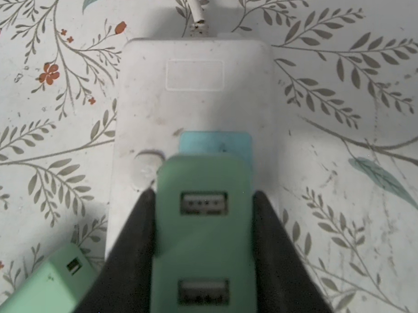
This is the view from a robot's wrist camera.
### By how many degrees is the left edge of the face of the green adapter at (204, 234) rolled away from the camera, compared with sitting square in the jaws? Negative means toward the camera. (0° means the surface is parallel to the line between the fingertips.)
2

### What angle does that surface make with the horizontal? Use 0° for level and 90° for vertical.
5°

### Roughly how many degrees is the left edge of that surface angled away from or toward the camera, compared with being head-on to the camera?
1° away from the camera

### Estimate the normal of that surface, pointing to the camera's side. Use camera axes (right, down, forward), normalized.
x=-0.01, y=0.03, z=-1.00

